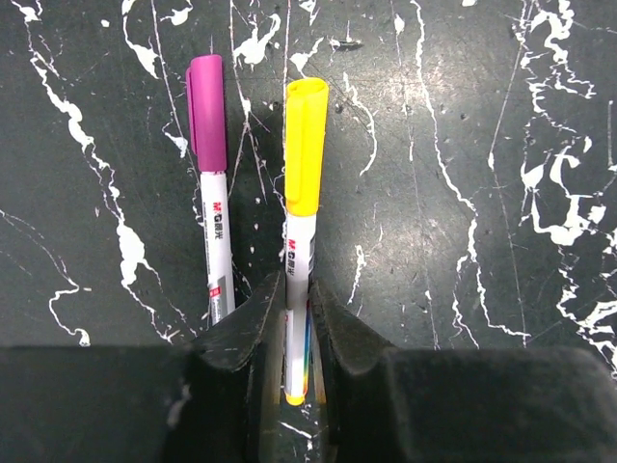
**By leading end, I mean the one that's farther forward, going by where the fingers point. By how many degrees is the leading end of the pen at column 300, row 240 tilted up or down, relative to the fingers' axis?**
up by 75°

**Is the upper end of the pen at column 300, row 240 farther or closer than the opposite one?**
closer

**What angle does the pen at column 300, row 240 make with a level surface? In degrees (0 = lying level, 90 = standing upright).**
20°

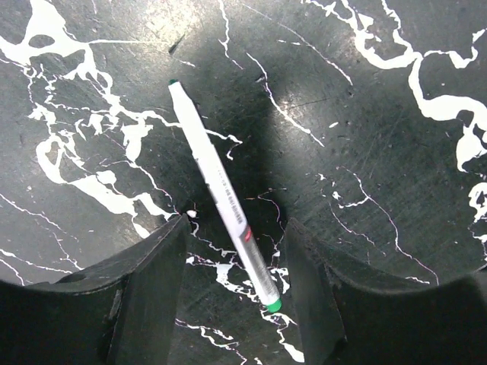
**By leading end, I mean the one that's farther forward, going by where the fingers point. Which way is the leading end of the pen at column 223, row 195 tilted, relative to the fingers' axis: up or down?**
up

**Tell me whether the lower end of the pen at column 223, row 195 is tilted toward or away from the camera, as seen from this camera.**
away

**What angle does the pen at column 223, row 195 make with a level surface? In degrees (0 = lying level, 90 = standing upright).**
2°

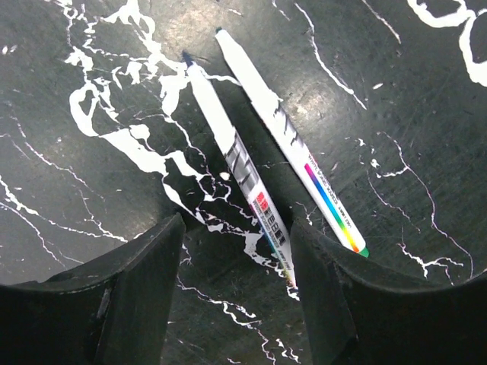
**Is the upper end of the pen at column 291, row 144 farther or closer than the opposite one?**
closer

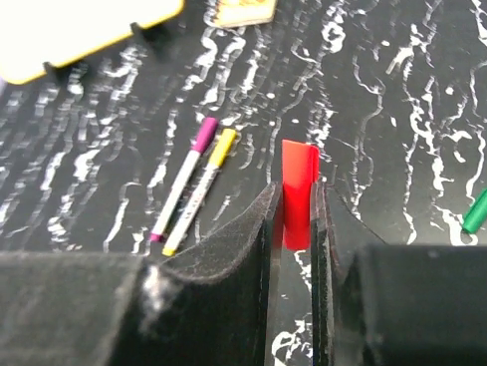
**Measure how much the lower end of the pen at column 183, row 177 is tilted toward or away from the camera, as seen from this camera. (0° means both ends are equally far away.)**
toward by 6°

